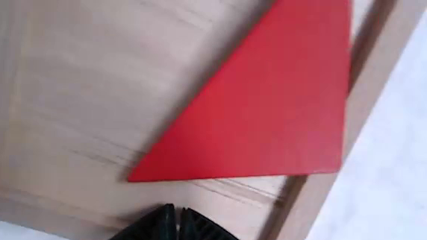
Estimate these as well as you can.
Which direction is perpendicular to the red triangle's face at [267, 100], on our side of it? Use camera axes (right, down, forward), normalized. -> [0.09, 0.09, -0.99]
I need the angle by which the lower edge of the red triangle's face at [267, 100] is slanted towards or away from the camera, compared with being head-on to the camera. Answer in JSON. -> {"direction": "away", "degrees": 2}
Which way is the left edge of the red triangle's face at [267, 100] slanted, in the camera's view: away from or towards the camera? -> towards
